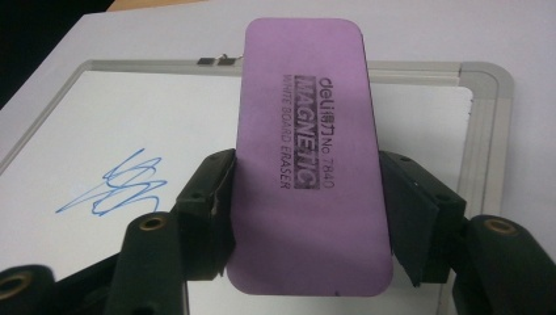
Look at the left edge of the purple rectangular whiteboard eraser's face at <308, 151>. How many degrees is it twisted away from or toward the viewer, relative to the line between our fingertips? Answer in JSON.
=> {"direction": "away", "degrees": 3}
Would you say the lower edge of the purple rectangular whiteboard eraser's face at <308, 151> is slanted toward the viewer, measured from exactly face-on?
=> Yes.
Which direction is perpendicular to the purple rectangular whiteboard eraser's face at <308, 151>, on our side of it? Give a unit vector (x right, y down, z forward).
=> x=-0.04, y=-0.34, z=-0.94
